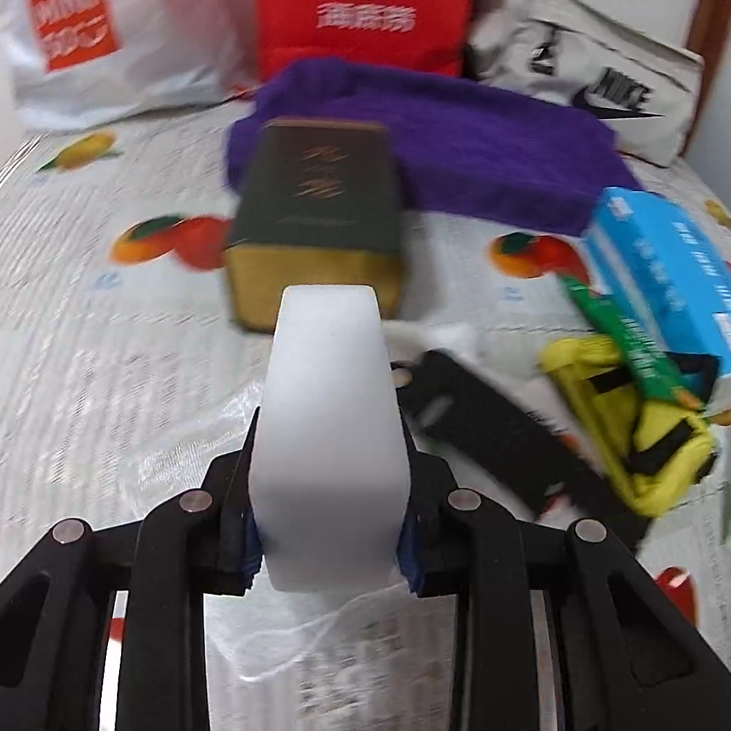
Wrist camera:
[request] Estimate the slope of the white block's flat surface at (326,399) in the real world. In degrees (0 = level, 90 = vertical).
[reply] 18°
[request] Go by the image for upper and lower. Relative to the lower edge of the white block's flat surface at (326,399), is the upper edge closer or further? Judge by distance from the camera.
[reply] further
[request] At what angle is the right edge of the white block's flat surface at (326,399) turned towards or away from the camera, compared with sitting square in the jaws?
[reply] 0°
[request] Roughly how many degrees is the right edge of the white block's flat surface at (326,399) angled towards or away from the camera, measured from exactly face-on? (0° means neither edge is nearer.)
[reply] 1° away
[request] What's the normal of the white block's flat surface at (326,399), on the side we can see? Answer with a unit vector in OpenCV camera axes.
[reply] [0.07, -0.77, -0.64]
